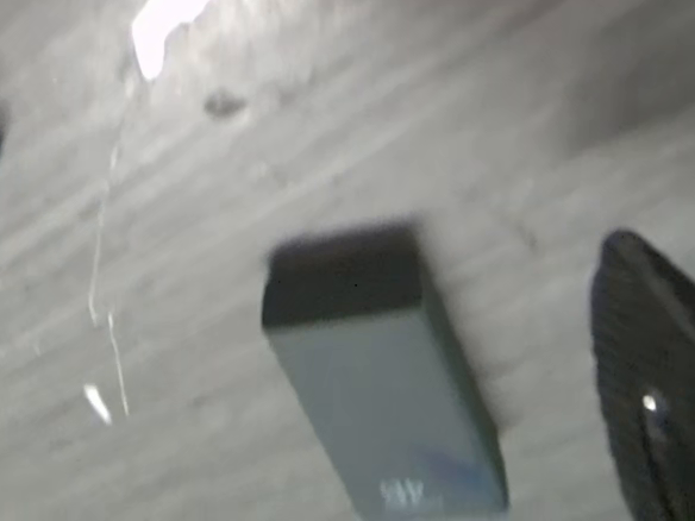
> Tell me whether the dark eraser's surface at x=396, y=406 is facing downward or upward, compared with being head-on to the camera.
down
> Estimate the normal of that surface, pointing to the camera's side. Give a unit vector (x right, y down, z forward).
[0.00, 0.78, -0.62]
